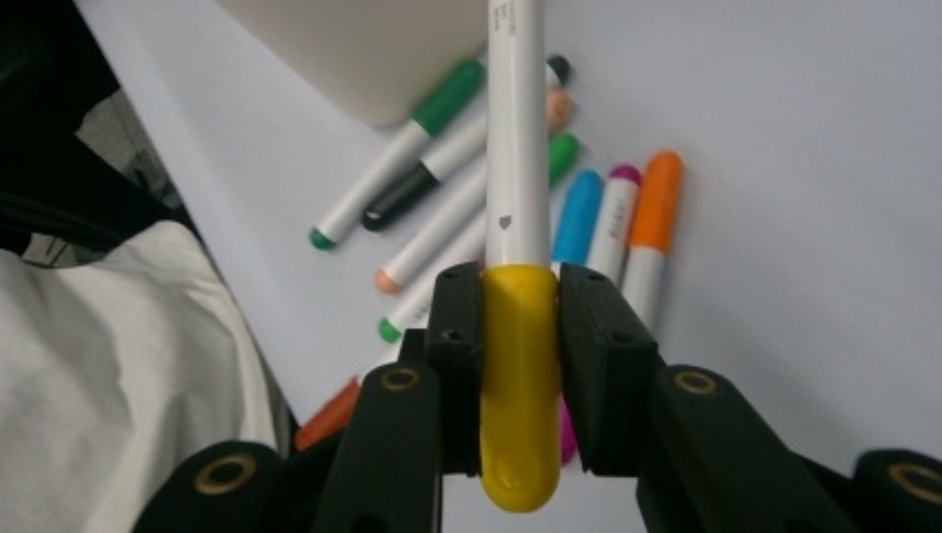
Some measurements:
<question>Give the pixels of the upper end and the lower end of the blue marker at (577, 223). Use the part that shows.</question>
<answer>(592, 170) and (563, 275)</answer>
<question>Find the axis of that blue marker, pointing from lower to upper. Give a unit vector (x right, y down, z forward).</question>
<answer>[0.30, -0.93, 0.21]</answer>
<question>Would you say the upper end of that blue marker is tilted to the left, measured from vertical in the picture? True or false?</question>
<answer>false</answer>
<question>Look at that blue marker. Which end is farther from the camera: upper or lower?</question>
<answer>the upper end</answer>
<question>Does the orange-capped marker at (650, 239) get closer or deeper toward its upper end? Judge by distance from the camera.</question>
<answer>deeper</answer>
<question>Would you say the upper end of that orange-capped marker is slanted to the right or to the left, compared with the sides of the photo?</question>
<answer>to the right</answer>
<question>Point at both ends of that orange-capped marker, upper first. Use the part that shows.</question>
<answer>(667, 151) and (634, 324)</answer>
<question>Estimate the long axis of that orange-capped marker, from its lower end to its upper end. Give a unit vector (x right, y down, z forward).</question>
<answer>[0.24, -0.96, 0.16]</answer>
